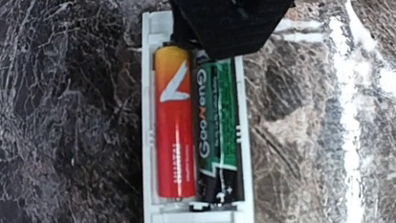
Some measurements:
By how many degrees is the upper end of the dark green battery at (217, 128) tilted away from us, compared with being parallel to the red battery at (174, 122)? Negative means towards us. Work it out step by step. Ends: upper (216, 53); lower (218, 203)
Axis, lower to upper (right, down, forward): [0.00, -0.98, 0.20]
Other ends: upper (170, 46); lower (179, 198)
Other axis, lower to upper: [-0.07, -0.98, 0.18]
Result: 2
